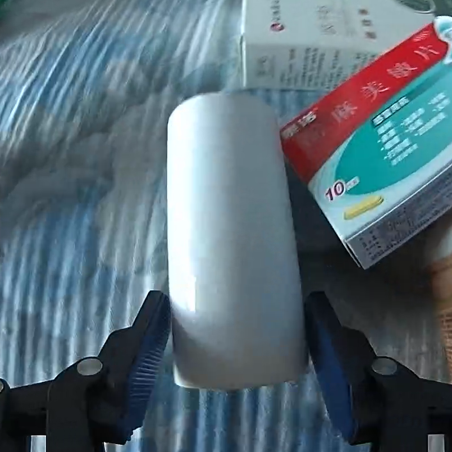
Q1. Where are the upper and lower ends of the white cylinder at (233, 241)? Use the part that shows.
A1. (222, 91) and (245, 389)

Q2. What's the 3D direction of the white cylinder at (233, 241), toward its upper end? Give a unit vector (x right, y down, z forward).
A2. x=-0.07, y=-0.96, z=0.26

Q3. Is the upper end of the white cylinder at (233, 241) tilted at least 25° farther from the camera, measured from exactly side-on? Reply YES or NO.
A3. NO

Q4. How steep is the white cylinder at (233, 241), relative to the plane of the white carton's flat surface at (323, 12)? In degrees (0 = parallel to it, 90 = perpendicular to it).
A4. 2°

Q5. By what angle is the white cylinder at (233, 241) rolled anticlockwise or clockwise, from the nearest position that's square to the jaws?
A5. anticlockwise by 5°

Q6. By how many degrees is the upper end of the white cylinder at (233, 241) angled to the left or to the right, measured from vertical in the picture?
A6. left by 4°

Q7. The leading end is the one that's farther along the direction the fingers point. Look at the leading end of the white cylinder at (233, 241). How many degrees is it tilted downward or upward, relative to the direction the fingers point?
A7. up by 57°

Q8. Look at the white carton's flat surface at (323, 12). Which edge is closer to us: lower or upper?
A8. lower

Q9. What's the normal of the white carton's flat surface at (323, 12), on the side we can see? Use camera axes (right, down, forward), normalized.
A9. x=-0.08, y=-0.29, z=-0.95

